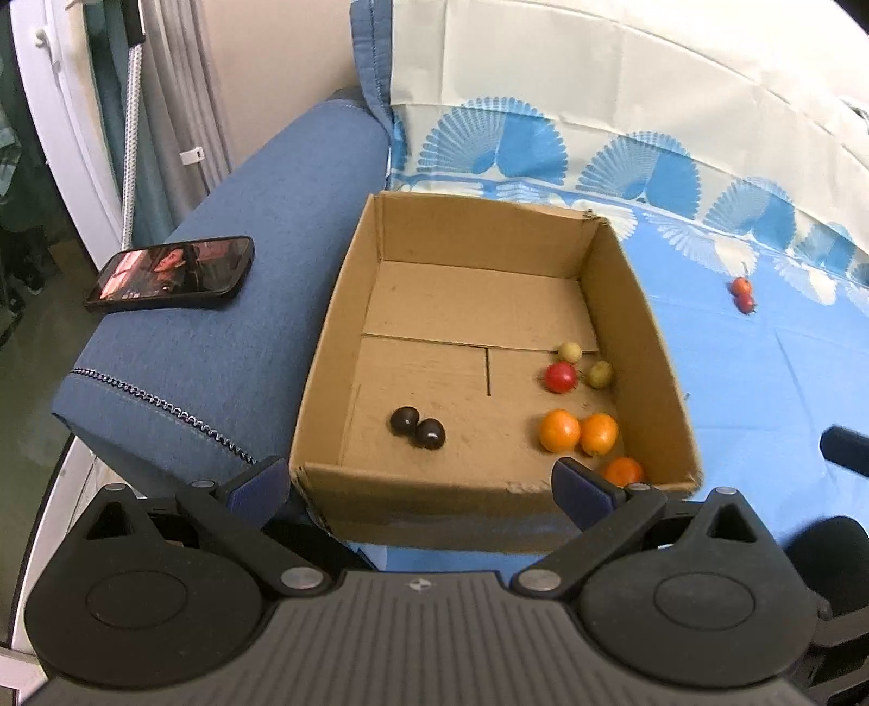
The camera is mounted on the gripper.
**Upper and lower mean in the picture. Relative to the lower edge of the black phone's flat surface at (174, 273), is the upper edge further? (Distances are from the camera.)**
yes

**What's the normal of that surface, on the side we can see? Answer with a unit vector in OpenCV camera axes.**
x=0.11, y=-0.62, z=-0.78

